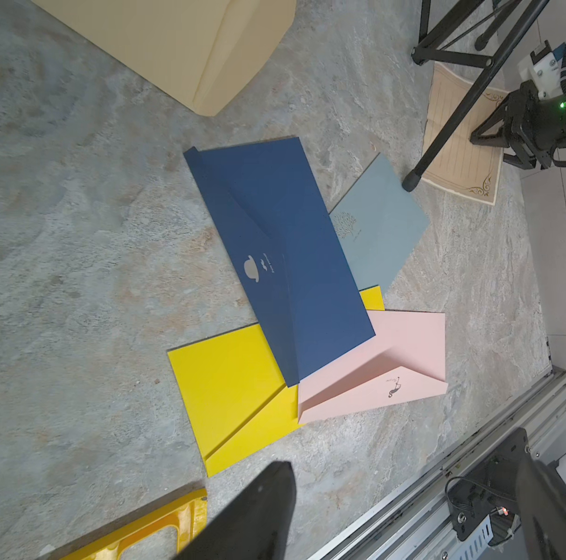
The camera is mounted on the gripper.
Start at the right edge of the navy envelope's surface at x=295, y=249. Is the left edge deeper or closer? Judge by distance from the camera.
closer

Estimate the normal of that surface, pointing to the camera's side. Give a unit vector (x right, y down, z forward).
x=0.28, y=-0.13, z=-0.95

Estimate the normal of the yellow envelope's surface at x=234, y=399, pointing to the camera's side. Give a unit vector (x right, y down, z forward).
x=0.31, y=-0.10, z=-0.95

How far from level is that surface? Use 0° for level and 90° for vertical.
2°

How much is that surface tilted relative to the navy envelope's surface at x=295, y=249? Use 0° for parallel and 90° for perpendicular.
2°

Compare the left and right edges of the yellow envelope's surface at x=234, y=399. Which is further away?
right

